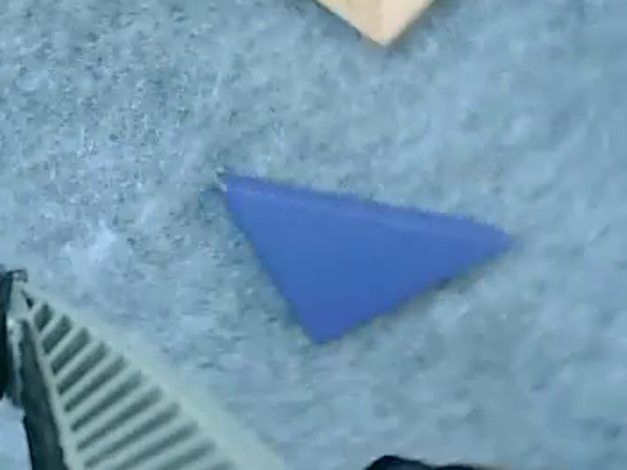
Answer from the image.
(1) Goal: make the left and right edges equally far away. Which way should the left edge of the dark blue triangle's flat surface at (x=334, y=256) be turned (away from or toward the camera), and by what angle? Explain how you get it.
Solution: Normal (right, down, forward): x=0.23, y=0.48, z=-0.85
Result: Turn it away from the camera by 16 deg
